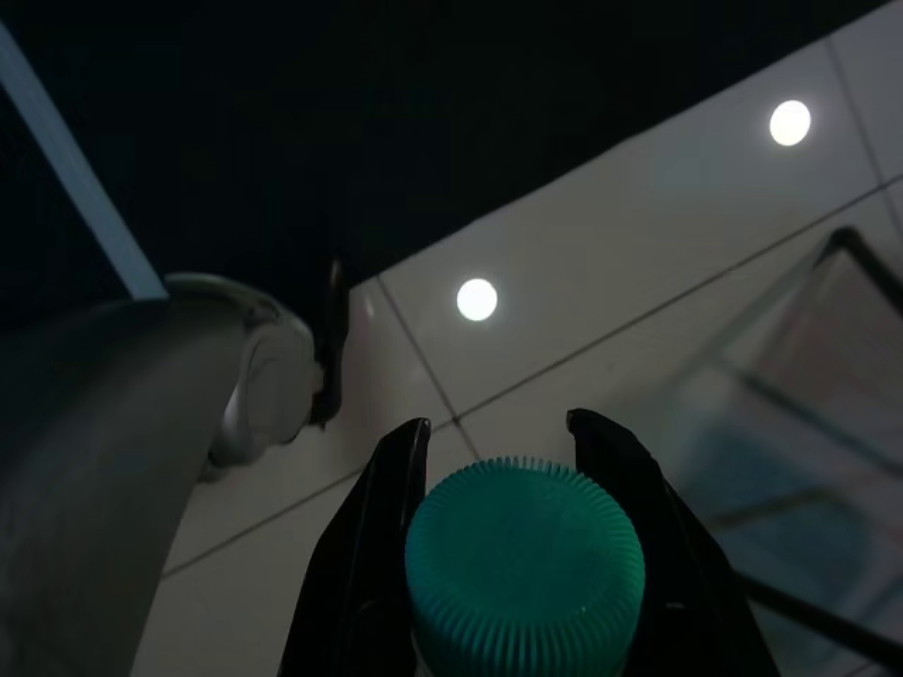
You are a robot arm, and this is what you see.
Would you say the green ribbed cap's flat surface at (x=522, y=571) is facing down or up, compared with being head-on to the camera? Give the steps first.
Normal (right, down, forward): (-0.06, -0.79, -0.61)
Result: Up

